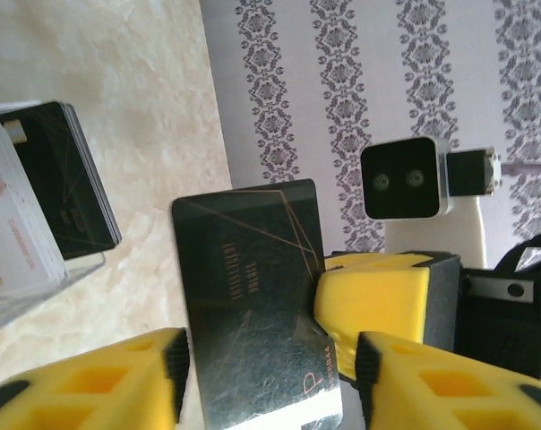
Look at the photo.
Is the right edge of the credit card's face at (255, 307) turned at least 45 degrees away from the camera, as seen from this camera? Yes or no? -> no
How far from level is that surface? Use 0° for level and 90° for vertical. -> 37 degrees
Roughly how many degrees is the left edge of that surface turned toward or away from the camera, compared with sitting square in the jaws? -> toward by 37 degrees
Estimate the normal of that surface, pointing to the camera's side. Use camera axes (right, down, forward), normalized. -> [0.60, 0.06, -0.80]
